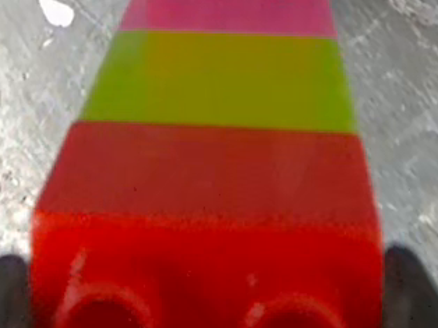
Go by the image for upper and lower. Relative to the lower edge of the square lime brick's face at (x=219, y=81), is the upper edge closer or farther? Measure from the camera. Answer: Farther.
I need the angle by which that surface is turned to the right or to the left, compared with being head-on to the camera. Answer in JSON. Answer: {"direction": "right", "degrees": 4}
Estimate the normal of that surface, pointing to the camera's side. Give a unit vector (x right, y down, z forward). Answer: x=0.02, y=-0.90, z=-0.43
